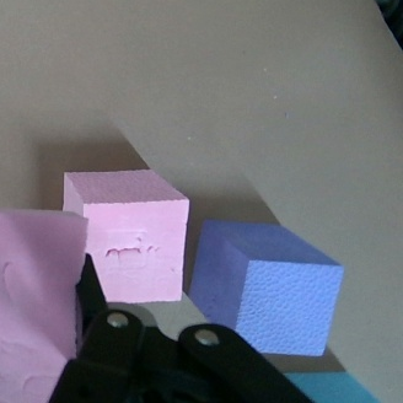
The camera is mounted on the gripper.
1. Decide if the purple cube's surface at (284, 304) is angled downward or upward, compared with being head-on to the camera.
Downward.
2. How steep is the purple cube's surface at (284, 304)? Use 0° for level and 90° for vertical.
1°.
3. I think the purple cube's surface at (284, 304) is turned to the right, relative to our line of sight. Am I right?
Yep.
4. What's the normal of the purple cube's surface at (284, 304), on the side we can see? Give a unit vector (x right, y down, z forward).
(0.41, 0.33, -0.85)
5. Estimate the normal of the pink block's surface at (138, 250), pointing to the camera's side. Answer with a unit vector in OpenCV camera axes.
(0.41, 0.33, -0.85)
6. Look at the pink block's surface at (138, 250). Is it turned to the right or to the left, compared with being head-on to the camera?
To the right.
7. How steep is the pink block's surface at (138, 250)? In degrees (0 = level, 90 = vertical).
0°.
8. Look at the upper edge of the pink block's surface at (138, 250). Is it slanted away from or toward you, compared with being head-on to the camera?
Toward me.
